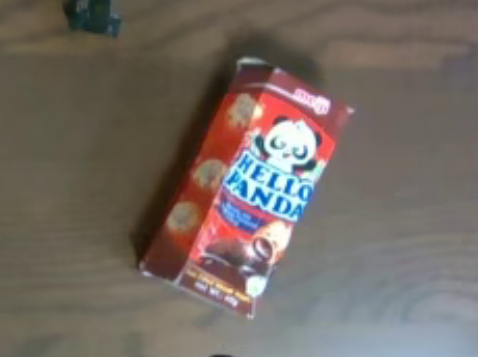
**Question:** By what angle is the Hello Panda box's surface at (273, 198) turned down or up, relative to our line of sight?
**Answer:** 4° down

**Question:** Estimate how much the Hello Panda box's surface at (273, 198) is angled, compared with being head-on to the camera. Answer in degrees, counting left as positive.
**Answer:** -30

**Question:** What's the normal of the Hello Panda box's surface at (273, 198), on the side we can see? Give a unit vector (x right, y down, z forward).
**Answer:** x=0.46, y=0.04, z=-0.89

